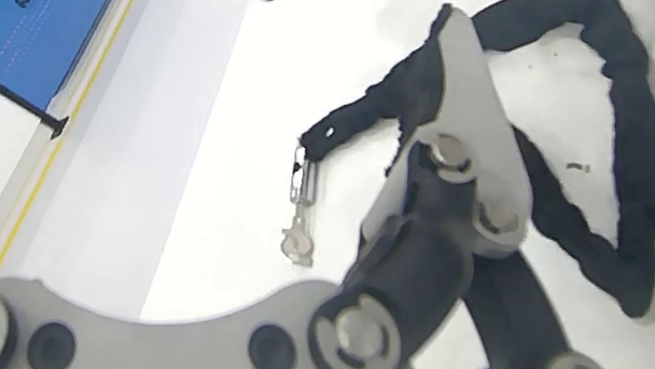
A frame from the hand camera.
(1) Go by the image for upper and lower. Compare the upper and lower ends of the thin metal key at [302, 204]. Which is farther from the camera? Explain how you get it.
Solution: Ends: upper [307, 147]; lower [295, 264]
Axis, lower to upper (right, down, forward): x=0.10, y=-0.89, z=0.45
Result: upper
